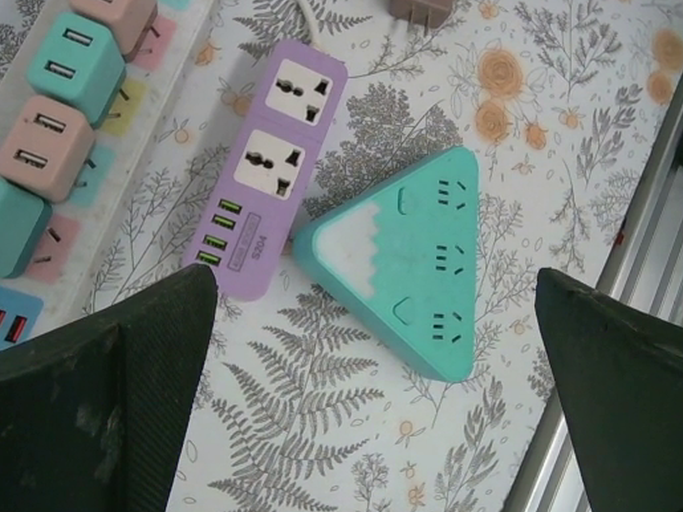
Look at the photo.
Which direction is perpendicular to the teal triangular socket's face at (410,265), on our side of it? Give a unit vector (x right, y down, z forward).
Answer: [0.44, -0.05, -0.90]
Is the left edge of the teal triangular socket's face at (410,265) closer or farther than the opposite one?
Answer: Closer
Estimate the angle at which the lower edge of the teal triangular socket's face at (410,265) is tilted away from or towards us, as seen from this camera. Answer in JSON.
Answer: {"direction": "towards", "degrees": 2}
